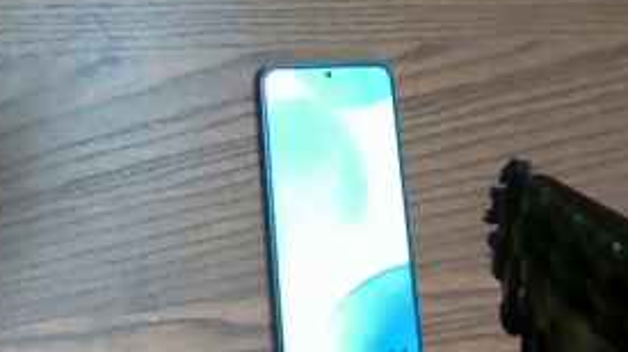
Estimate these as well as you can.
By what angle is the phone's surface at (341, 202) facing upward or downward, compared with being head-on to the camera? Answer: 6° down.
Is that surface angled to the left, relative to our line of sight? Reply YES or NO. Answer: NO
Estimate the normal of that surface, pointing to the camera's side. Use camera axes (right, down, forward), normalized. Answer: (0.43, 0.06, -0.90)
